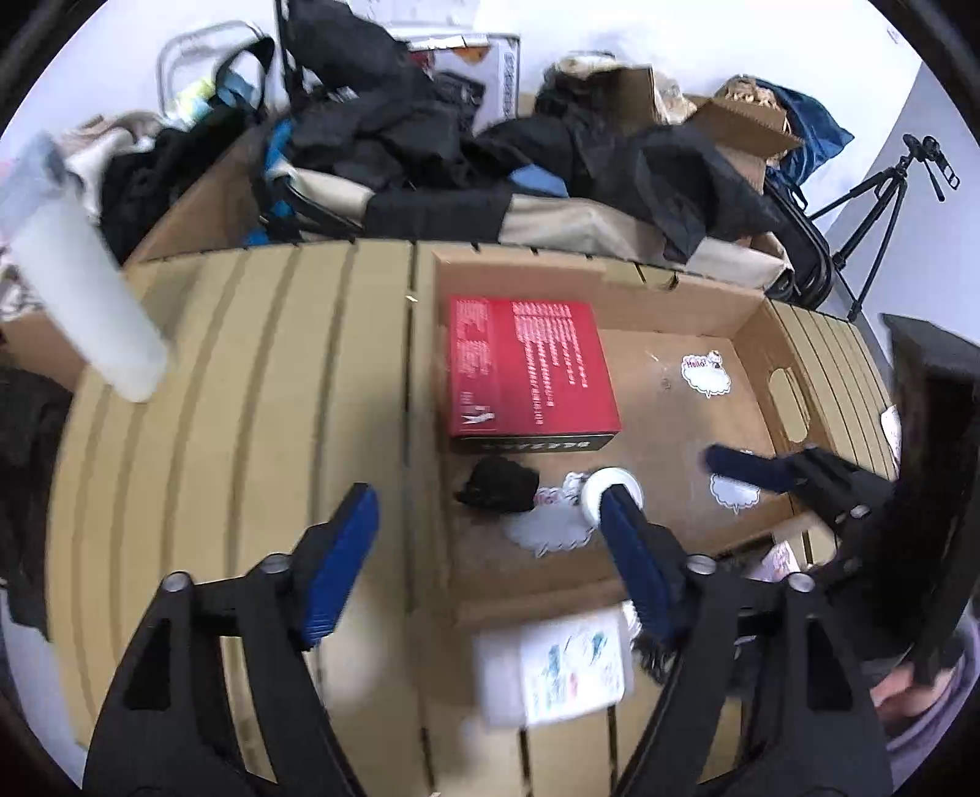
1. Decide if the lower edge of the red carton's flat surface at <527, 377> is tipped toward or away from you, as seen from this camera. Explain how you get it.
Normal (right, down, forward): x=0.15, y=-0.45, z=-0.88
Result: Toward
